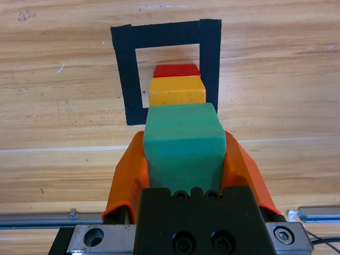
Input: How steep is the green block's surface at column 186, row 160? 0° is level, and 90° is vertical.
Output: 2°
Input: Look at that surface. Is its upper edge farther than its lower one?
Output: no
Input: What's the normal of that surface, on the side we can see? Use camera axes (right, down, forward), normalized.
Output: [0.01, 0.46, -0.89]
